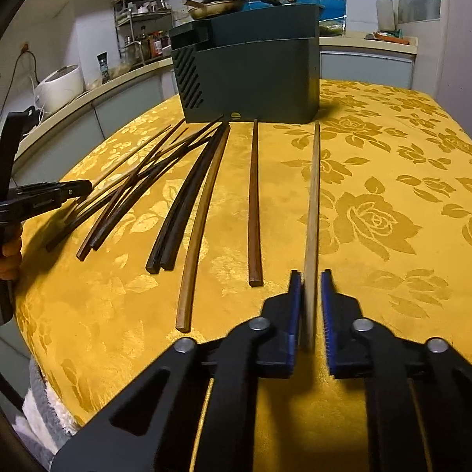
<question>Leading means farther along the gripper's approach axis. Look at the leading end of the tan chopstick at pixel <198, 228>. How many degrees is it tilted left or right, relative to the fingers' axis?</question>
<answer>Left by 10°</answer>
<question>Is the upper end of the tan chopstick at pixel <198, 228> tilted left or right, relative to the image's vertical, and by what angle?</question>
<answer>Right by 13°</answer>
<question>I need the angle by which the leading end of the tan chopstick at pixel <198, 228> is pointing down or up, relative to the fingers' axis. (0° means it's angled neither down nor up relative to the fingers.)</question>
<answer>Up by 30°</answer>
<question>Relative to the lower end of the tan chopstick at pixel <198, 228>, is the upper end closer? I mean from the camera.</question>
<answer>No</answer>
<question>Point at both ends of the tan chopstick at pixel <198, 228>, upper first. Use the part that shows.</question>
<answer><228, 126> and <182, 332></answer>
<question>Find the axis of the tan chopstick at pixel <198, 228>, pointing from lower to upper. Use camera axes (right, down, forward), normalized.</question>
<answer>[0.06, -0.74, 0.67]</answer>
